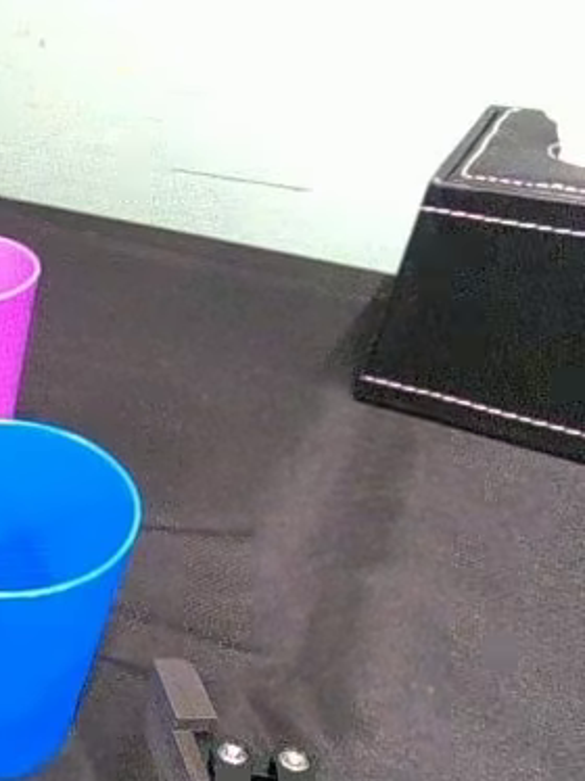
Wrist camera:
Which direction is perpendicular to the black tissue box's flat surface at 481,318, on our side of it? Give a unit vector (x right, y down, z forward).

[-0.29, 0.44, -0.85]

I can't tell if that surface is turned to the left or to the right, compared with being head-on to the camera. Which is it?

To the left

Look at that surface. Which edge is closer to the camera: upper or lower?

The upper edge

